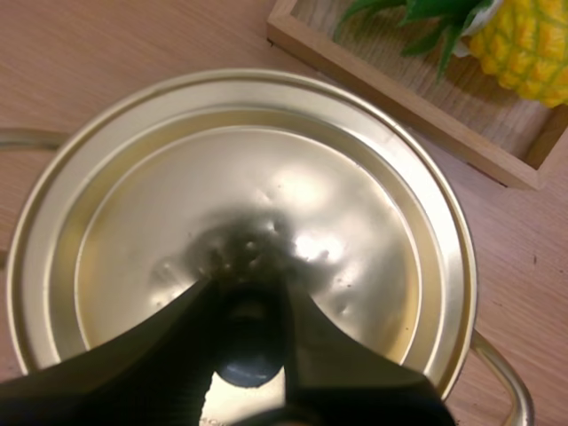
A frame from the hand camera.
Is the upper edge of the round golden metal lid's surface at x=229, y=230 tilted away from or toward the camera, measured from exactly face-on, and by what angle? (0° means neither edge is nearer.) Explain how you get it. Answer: Normal (right, down, forward): (0.00, 0.11, -0.99)
Result: Toward by 9°
